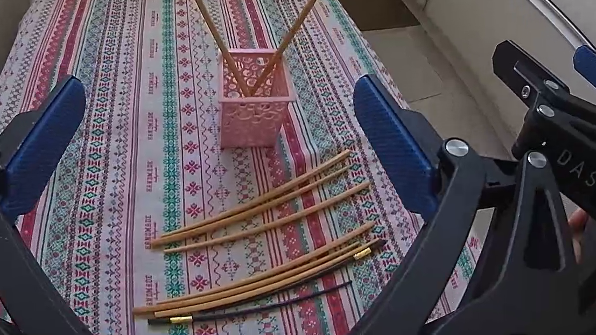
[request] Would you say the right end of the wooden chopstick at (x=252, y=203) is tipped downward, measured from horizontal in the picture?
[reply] no
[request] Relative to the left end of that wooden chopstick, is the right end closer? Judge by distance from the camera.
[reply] no
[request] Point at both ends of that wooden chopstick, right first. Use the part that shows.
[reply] (x=350, y=149) and (x=149, y=242)
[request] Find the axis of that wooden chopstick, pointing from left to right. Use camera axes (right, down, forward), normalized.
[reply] [0.81, -0.44, 0.39]
